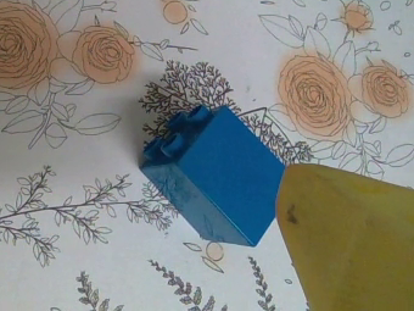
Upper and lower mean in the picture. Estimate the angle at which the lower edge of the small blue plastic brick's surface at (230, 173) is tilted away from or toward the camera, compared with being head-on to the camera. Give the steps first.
Normal (right, down, forward): x=0.50, y=-0.09, z=-0.86
Result: Toward by 4 degrees.
